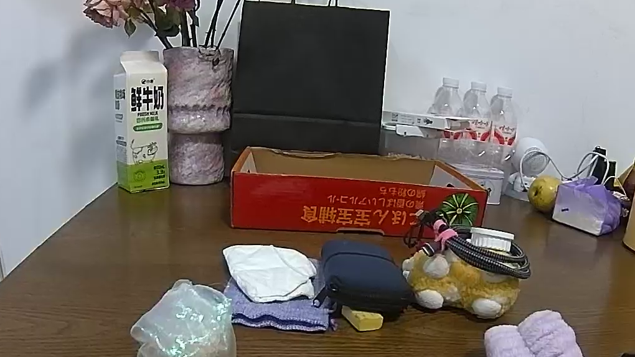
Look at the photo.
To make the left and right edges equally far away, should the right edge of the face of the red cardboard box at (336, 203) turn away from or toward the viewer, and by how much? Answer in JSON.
{"turn": "toward", "degrees": 6}
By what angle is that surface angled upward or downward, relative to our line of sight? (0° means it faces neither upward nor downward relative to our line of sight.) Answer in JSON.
{"direction": "down", "degrees": 18}
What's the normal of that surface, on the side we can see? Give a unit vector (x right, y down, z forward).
[0.05, 0.25, -0.97]
